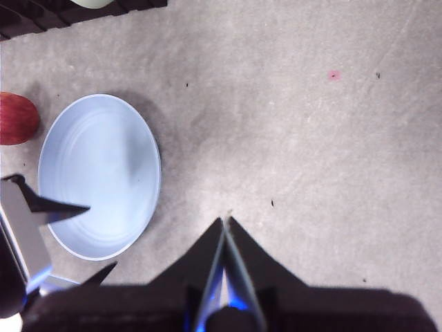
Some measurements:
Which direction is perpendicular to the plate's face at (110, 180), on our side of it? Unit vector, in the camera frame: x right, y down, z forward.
x=-0.44, y=-0.03, z=-0.90
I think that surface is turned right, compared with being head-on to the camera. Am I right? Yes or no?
no
